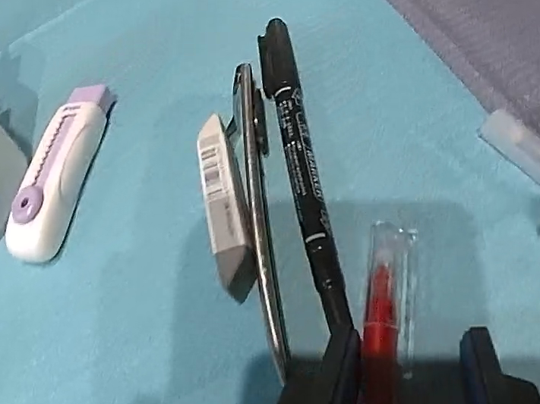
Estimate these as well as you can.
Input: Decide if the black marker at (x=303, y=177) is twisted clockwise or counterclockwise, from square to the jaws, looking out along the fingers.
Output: counterclockwise
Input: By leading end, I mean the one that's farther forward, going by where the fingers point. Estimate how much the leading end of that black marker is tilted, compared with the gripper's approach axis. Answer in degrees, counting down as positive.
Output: -49
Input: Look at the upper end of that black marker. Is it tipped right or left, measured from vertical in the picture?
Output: left
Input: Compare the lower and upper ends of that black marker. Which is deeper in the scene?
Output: upper
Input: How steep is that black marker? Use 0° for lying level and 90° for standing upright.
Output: 2 degrees
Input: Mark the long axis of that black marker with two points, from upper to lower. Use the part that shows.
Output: (x=270, y=19) and (x=344, y=333)
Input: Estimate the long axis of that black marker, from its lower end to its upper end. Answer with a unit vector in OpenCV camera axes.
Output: x=-0.17, y=-0.84, z=0.52
